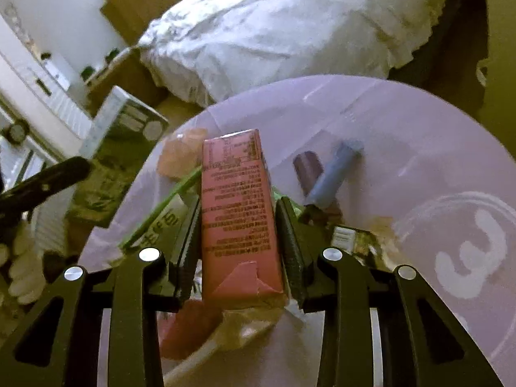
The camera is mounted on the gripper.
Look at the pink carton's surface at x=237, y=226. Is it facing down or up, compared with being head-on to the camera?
up

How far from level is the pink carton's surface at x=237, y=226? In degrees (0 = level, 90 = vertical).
22 degrees

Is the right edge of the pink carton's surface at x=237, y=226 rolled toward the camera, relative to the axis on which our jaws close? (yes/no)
yes

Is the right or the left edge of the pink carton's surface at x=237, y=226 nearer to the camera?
the right edge

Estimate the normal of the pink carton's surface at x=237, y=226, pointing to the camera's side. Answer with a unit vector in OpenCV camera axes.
x=-0.10, y=-0.48, z=-0.87

